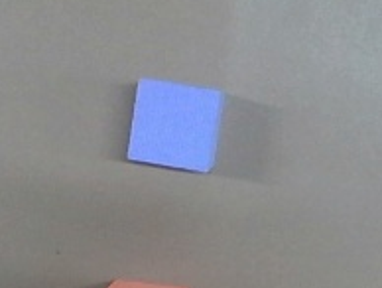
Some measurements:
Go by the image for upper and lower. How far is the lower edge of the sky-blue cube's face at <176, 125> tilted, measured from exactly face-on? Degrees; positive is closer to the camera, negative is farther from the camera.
-1
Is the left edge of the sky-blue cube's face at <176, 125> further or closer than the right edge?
Further.
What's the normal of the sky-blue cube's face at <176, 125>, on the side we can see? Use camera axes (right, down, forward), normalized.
x=-0.14, y=0.04, z=-0.99
